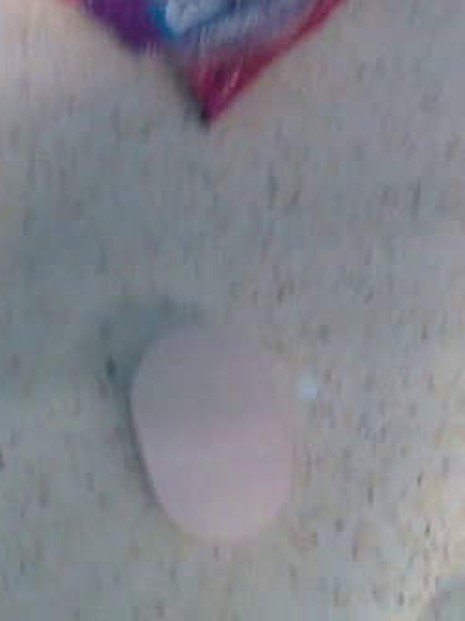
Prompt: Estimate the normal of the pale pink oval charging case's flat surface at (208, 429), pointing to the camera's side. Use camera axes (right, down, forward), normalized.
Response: x=0.25, y=-0.26, z=-0.93

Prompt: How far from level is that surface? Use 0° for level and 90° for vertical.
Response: 4 degrees

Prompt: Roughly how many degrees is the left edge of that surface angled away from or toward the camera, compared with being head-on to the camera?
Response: toward the camera by 13 degrees

